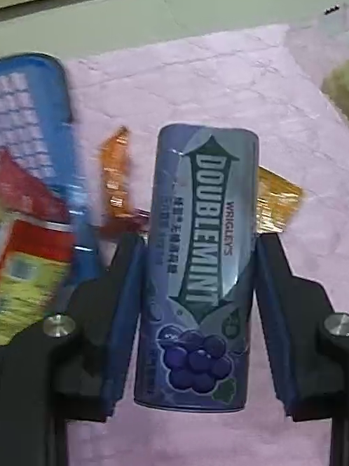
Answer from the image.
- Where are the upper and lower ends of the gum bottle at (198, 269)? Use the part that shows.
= (209, 124) and (187, 412)
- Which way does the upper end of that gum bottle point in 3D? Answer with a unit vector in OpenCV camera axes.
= [0.09, -0.98, 0.16]
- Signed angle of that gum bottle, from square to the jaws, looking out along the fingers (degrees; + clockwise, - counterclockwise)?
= 6
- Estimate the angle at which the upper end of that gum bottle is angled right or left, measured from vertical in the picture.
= 4 degrees right
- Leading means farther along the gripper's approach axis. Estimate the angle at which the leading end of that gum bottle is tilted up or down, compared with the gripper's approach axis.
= 52 degrees up
